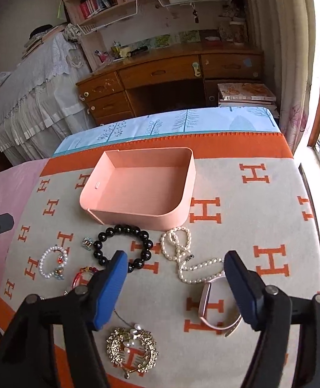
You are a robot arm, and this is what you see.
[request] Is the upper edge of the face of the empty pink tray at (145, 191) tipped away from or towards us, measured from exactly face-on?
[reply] Away from us.
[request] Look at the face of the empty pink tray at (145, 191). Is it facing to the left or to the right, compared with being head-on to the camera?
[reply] To the left.
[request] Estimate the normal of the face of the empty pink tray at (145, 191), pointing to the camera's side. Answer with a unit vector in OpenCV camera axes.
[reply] [-0.28, -0.57, -0.77]
